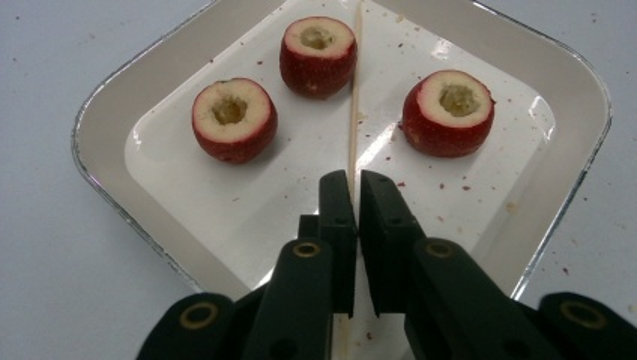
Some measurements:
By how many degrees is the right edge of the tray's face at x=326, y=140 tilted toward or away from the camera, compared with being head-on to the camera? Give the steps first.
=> Normal (right, down, forward): x=-0.01, y=-0.40, z=-0.92
Result: Away by 1 degree.
